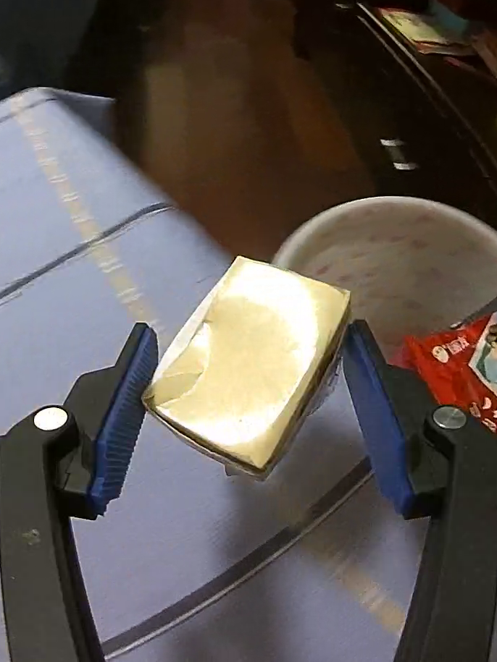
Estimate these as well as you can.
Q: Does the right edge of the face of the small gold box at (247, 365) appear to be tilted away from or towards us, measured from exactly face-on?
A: Towards
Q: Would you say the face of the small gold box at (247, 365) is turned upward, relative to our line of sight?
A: Yes
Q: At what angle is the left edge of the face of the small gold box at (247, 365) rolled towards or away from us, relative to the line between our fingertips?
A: Away by 10 degrees
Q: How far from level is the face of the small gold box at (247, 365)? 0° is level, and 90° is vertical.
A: 10 degrees
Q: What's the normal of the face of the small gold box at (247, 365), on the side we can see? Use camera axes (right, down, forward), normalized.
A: [-0.16, -0.52, -0.84]
